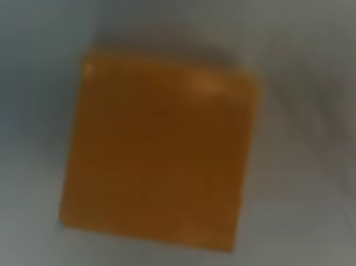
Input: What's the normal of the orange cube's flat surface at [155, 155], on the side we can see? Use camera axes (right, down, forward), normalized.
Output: [0.01, 0.21, -0.98]
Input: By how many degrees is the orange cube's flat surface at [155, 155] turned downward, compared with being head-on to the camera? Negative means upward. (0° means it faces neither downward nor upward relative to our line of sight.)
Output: 14
